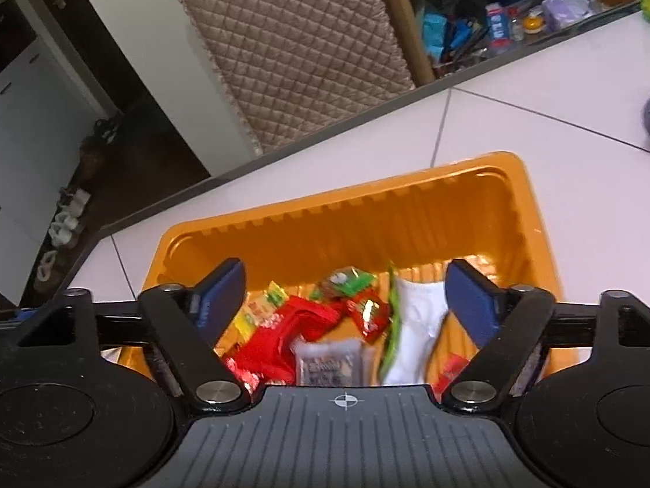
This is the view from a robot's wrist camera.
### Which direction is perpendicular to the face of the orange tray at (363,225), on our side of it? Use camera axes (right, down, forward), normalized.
[-0.19, 0.63, -0.75]

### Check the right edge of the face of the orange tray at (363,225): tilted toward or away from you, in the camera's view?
Toward me.

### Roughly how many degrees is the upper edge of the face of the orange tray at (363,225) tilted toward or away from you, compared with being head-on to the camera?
37° toward me.

